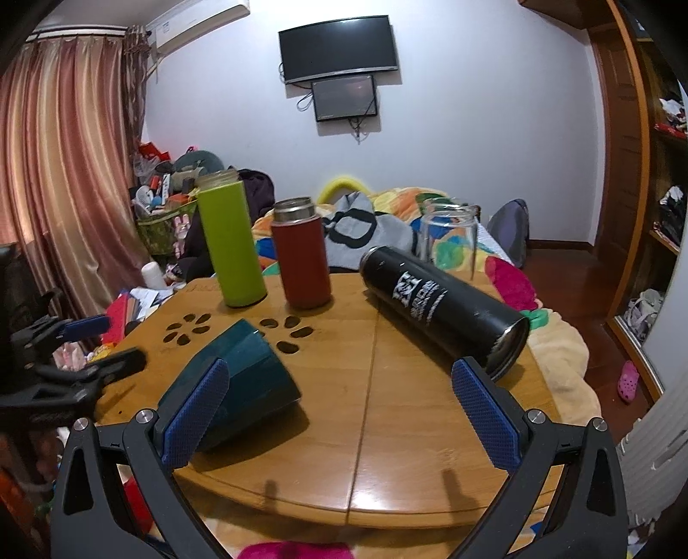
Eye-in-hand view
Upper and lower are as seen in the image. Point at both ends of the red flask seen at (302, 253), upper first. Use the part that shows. (294, 198) and (310, 308)
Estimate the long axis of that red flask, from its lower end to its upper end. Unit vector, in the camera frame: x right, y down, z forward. x=-0.08, y=-0.90, z=-0.42
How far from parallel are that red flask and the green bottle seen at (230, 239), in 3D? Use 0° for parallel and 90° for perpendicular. 1°.
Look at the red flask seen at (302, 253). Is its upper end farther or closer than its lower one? Closer.
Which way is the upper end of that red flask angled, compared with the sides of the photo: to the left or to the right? Left.
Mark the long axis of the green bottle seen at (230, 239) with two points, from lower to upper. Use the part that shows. (247, 305) and (217, 172)
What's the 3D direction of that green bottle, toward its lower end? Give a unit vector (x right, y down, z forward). x=0.09, y=0.91, z=0.41
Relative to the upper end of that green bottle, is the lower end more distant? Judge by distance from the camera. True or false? True.
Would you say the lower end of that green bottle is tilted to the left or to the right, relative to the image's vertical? Right.
